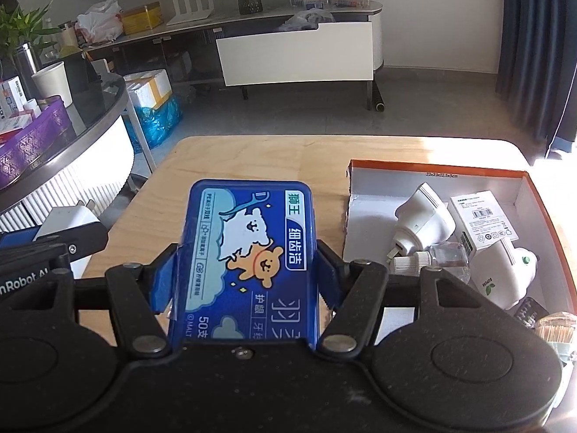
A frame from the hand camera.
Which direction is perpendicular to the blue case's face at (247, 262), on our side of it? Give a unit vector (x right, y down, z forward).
x=0.10, y=-0.49, z=-0.87
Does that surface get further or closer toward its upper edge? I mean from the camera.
further
